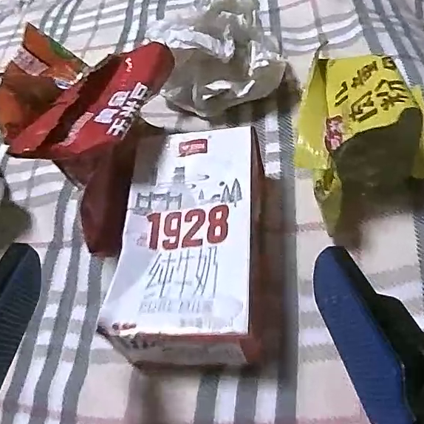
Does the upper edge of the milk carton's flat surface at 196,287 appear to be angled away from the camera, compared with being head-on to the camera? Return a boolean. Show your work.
Normal (right, down, forward): [-0.24, -0.59, -0.77]
Result: True

